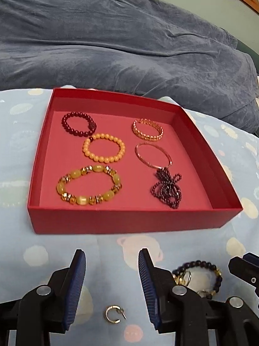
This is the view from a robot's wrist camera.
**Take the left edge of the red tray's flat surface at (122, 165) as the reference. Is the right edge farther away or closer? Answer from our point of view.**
Farther away.

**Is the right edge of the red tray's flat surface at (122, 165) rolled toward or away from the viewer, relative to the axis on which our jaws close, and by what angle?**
11° away.

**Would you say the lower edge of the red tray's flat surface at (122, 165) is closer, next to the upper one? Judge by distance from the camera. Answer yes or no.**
Yes.

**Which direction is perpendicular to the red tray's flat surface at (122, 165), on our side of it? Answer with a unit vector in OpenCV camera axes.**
(0.28, -0.66, -0.69)

